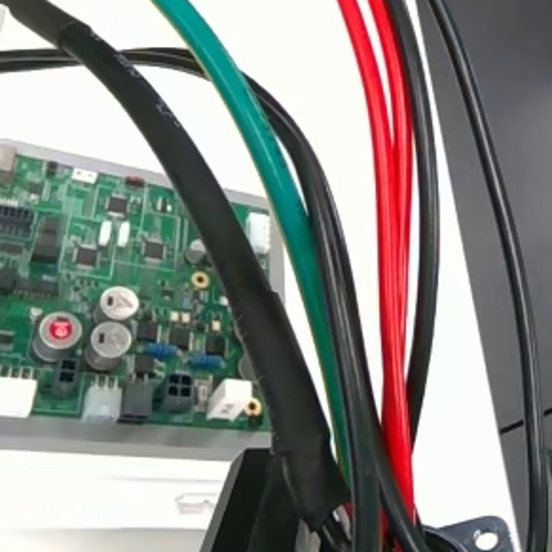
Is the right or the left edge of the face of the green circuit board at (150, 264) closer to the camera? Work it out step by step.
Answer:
Normal (right, down, forward): x=0.39, y=-0.52, z=-0.76
Result: Left
